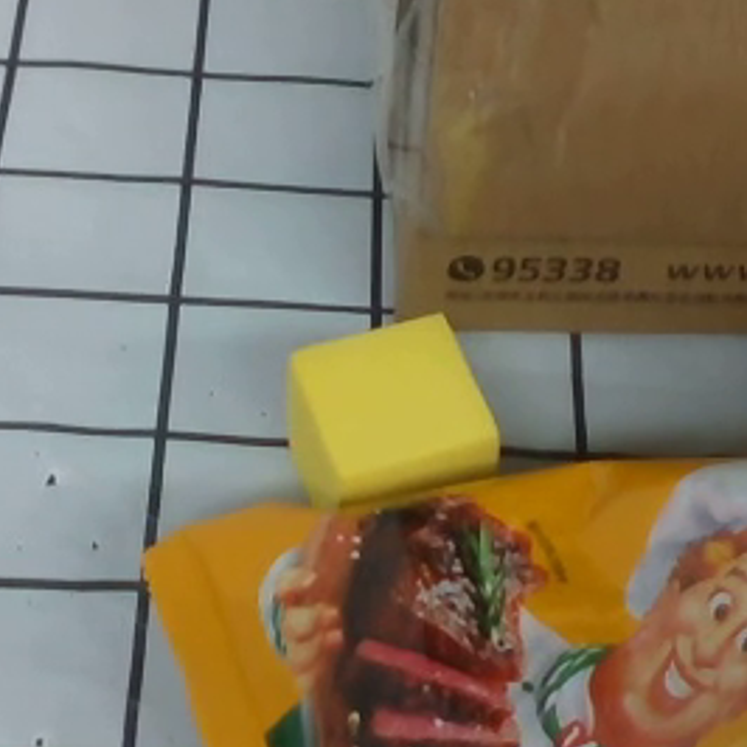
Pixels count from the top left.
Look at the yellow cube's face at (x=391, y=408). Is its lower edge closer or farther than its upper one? Closer.
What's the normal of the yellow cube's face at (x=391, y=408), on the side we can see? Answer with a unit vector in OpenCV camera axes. x=0.04, y=-0.62, z=-0.78
